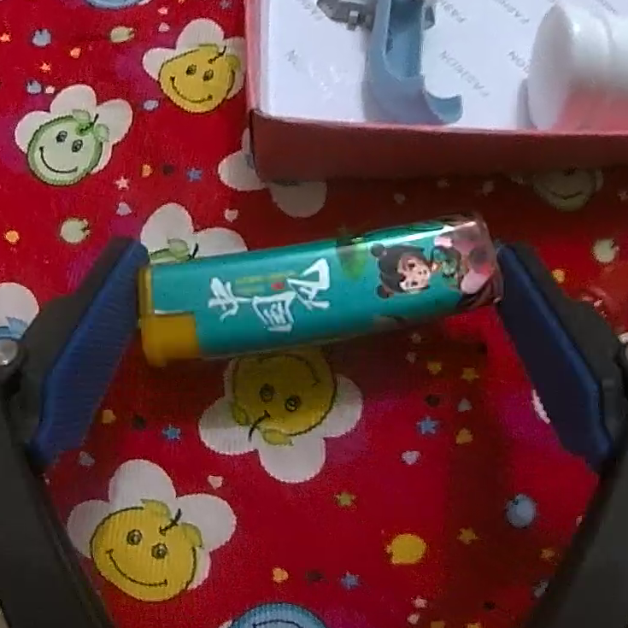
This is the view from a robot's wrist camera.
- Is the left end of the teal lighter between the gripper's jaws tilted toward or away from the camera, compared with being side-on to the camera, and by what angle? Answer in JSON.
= {"direction": "toward", "degrees": 4}
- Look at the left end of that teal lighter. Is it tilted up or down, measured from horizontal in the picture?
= down
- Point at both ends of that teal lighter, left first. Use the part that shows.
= column 138, row 320 and column 497, row 255
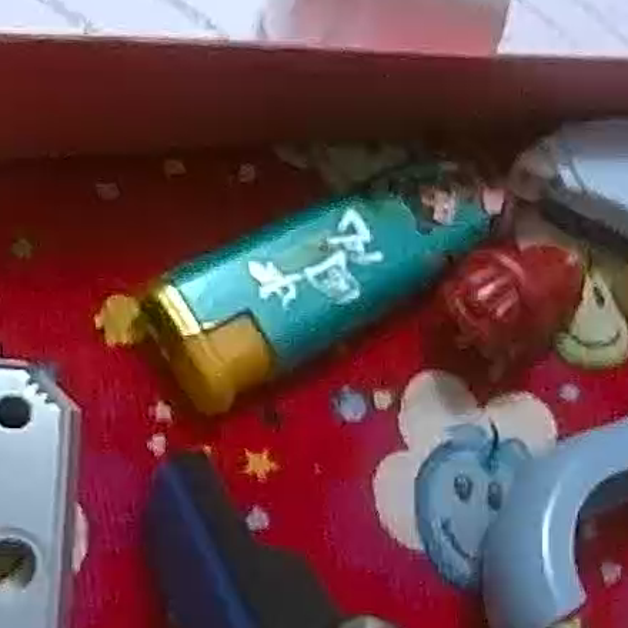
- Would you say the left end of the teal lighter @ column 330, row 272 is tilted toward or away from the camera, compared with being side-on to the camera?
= toward
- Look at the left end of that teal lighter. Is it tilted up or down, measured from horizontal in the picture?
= down
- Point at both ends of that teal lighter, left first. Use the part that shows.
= column 161, row 359 and column 494, row 180
